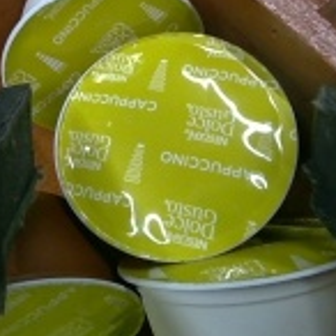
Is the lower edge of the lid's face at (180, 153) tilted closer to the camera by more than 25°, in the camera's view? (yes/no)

No

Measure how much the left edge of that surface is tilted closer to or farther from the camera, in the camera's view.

5° farther

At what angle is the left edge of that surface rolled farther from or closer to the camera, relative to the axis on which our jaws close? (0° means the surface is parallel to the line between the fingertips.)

11° farther

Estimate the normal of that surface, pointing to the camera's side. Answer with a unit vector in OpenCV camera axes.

(-0.11, -0.23, -0.97)

